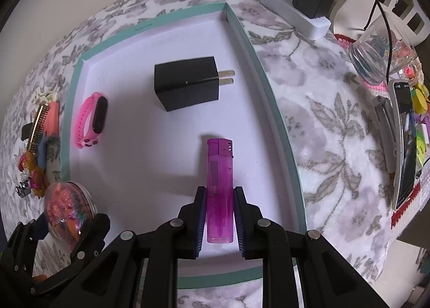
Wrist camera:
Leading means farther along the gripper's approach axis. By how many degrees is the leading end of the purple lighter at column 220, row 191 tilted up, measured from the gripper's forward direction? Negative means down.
56
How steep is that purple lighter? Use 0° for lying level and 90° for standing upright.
8 degrees
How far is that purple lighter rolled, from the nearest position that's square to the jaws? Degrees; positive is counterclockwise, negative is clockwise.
-1
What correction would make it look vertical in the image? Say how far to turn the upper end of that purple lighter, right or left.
turn it 1 degree left
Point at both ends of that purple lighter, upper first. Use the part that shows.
column 220, row 138 and column 219, row 243
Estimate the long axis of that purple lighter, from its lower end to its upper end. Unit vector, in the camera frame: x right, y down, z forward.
x=0.02, y=-0.96, z=0.29
